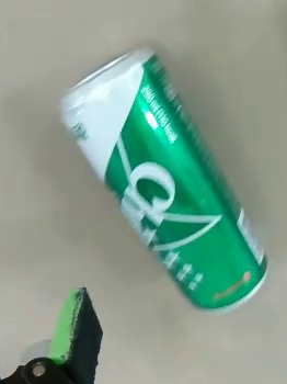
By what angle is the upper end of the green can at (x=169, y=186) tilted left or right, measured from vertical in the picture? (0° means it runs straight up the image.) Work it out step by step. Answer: Ends: upper (x=100, y=67); lower (x=240, y=304)
Result: 31 degrees left
